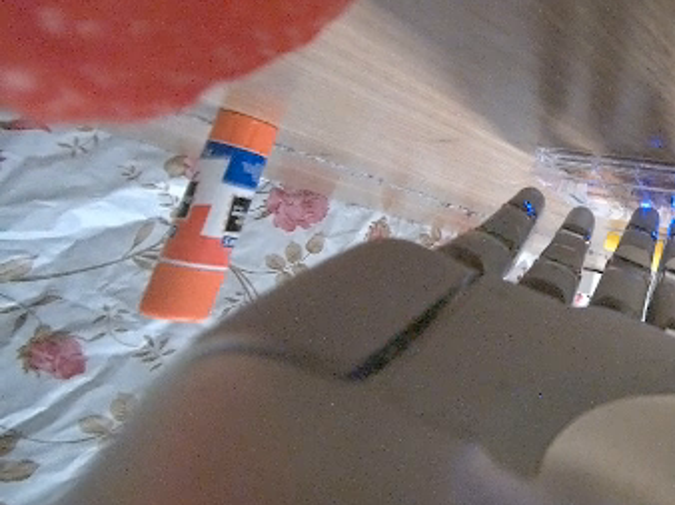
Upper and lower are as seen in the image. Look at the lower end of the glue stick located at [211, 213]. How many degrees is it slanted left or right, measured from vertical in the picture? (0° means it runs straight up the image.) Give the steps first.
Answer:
Ends: lower [168, 319]; upper [250, 117]
Result: Left by 22 degrees.
